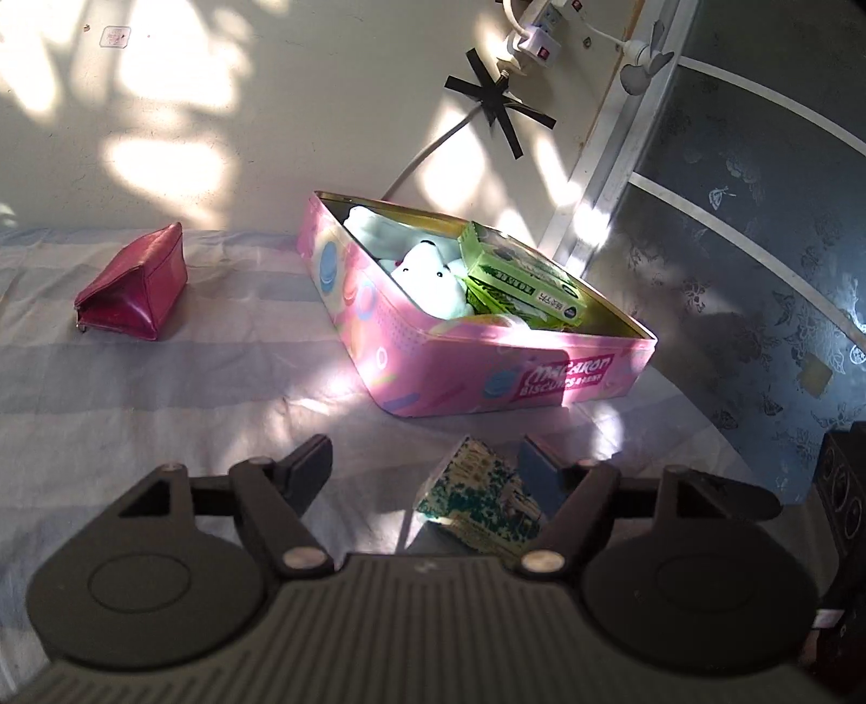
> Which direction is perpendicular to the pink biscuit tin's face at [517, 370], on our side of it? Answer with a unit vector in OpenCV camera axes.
(0.44, 0.59, -0.68)
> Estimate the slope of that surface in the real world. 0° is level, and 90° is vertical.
89 deg
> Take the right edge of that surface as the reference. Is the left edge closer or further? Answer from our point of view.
closer
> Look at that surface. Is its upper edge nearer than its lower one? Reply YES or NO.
YES
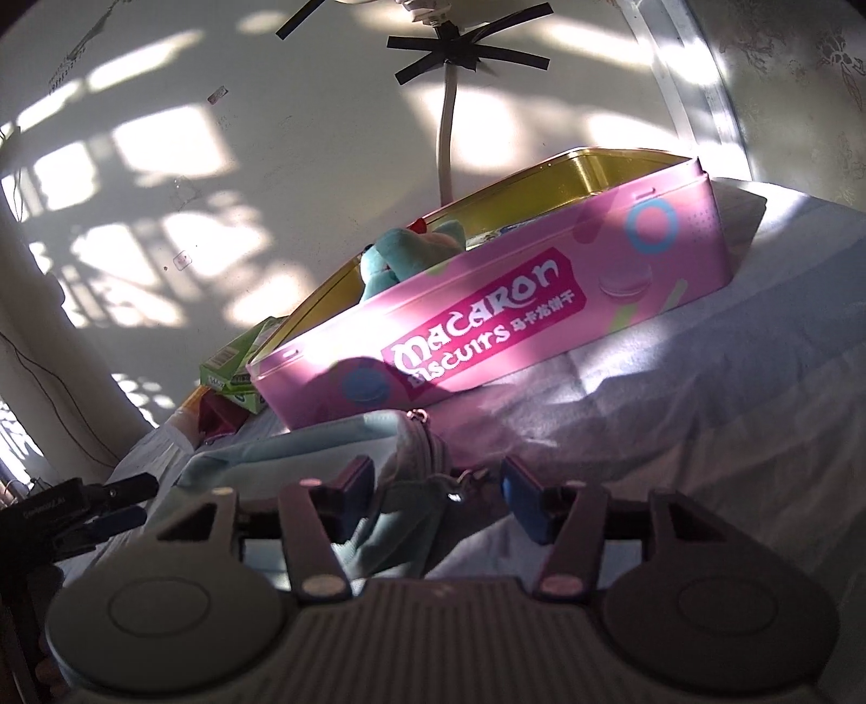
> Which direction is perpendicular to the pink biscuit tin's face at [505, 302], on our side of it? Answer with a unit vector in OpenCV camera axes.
(-0.10, 0.48, -0.87)
